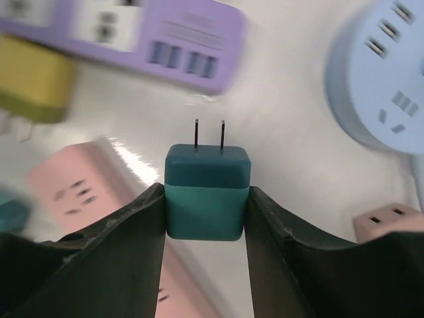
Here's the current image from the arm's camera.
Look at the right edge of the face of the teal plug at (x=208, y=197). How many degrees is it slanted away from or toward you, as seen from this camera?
Away by 1 degree
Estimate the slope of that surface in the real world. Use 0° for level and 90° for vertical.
6 degrees
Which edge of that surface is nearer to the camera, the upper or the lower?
Upper
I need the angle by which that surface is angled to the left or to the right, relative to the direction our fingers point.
Right by 2 degrees
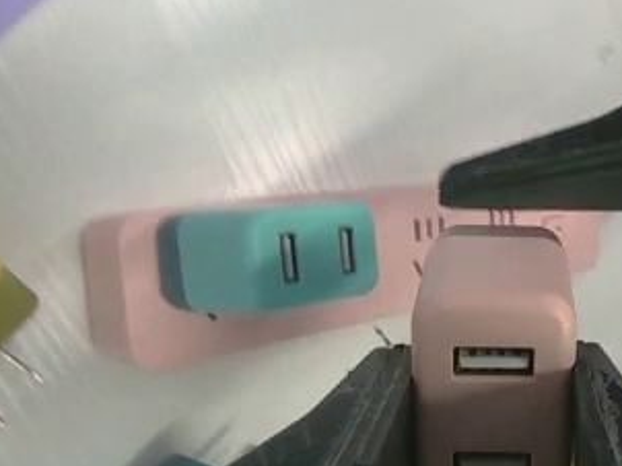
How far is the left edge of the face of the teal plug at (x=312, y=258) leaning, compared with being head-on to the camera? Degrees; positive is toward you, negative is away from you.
35
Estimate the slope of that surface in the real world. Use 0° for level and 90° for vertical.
3 degrees
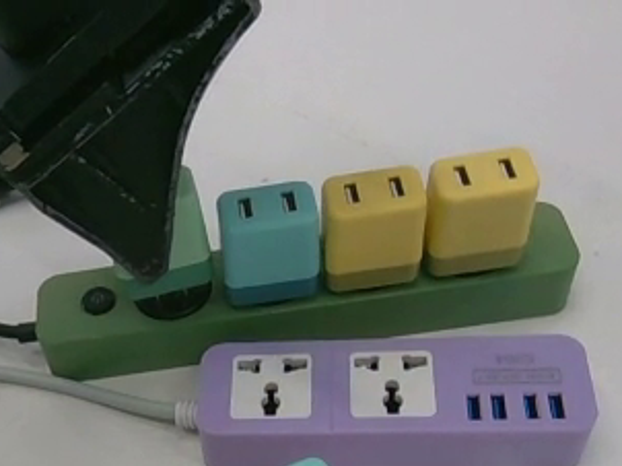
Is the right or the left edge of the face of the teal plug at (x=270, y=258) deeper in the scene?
Right
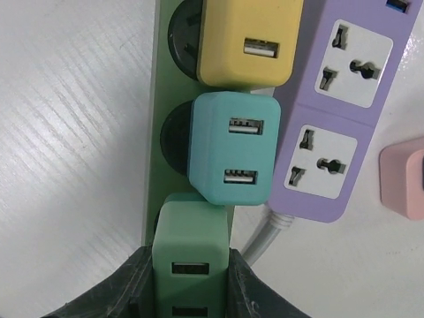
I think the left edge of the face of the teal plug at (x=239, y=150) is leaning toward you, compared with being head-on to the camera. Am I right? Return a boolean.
True
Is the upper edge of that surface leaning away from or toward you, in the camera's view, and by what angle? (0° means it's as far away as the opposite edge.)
Toward by 6 degrees
